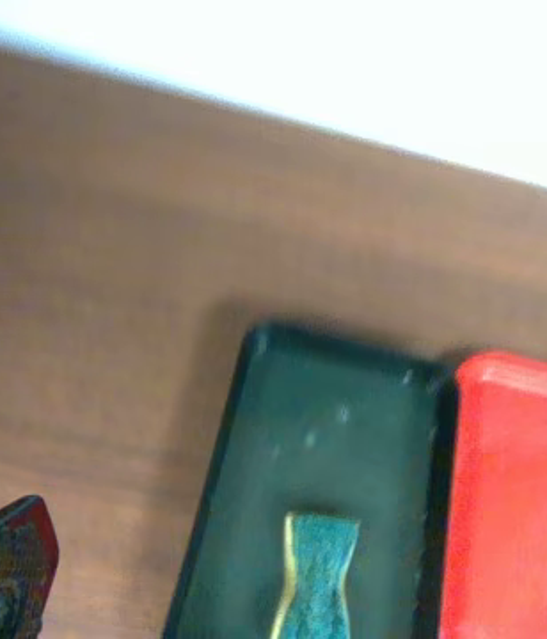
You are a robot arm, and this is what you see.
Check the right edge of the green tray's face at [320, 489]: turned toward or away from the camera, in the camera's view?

Away.

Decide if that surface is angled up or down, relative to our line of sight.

Up.

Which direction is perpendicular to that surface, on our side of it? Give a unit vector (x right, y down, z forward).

[0.09, -0.42, -0.90]

